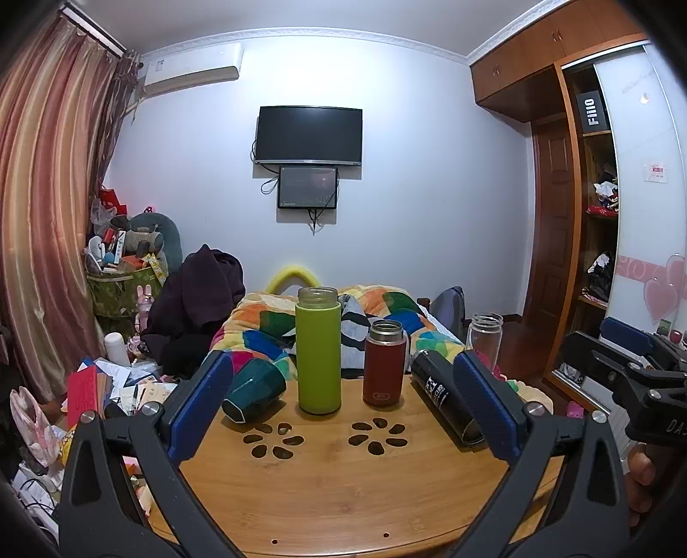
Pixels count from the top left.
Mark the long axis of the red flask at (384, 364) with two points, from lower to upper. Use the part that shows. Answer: (380, 408) and (387, 319)
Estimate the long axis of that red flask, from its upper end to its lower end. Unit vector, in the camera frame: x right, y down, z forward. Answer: [-0.03, 1.00, 0.05]
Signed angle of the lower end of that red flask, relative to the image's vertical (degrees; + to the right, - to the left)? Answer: -4
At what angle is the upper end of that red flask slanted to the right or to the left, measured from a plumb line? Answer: 0 degrees.
